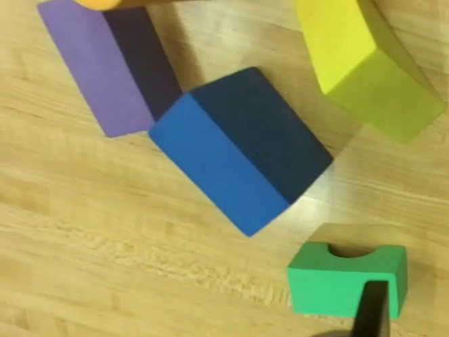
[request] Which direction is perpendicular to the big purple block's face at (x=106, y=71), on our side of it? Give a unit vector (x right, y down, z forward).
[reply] (-0.44, 0.36, -0.82)
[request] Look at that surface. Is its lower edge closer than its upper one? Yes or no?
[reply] no
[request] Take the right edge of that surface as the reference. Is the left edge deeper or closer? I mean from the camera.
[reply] deeper
